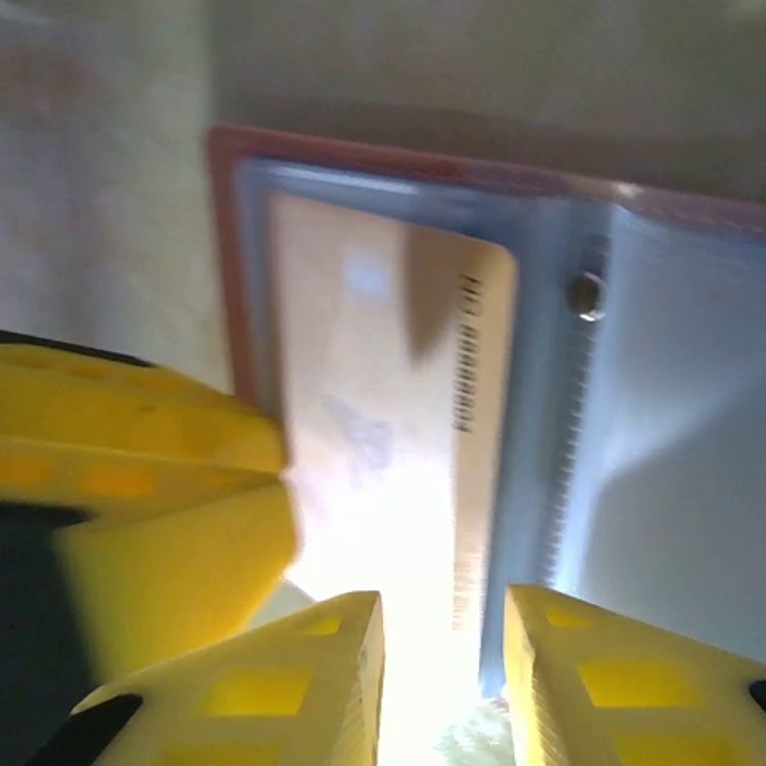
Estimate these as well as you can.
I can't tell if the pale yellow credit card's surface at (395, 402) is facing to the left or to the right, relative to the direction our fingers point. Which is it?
left

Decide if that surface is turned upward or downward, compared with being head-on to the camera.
down

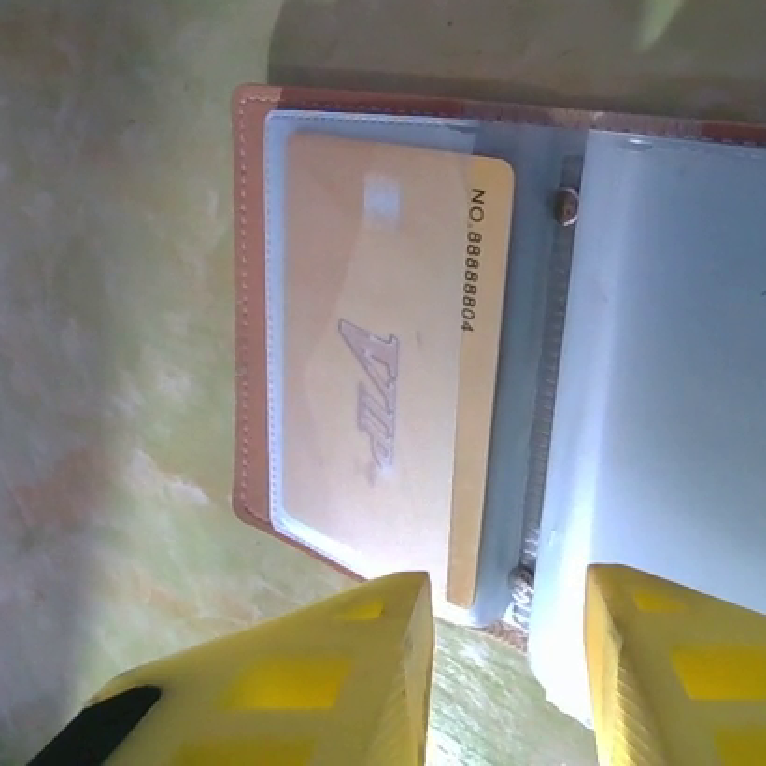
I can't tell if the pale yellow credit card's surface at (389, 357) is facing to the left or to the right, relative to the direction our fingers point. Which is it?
left

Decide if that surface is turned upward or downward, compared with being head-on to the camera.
down

